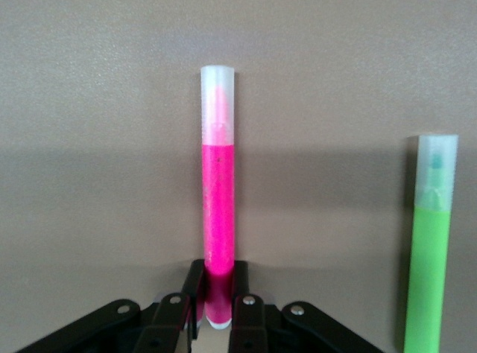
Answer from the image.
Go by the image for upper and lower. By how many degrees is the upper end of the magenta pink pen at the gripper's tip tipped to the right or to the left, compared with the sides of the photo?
Left by 1 degree
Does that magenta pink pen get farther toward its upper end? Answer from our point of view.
No
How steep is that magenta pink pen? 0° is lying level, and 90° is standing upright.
1 degree
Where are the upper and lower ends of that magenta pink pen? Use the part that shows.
[216, 65] and [219, 328]
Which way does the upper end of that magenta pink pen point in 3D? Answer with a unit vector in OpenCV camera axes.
[0.00, -0.99, -0.17]
